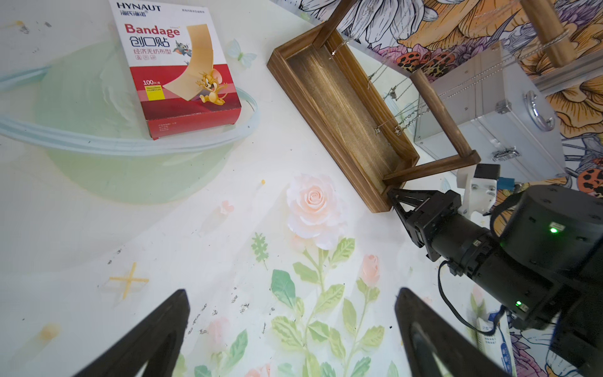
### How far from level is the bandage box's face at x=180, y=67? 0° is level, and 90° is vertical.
1°

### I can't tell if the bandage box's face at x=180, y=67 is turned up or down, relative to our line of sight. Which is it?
up

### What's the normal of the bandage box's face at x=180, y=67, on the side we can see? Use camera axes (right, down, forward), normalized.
[0.47, -0.18, -0.86]

